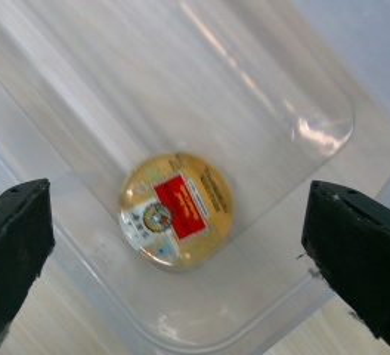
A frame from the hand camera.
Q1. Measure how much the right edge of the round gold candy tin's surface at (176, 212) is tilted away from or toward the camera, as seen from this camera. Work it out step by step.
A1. Normal (right, down, forward): x=0.09, y=0.00, z=-1.00
Result: 2 degrees away from the camera

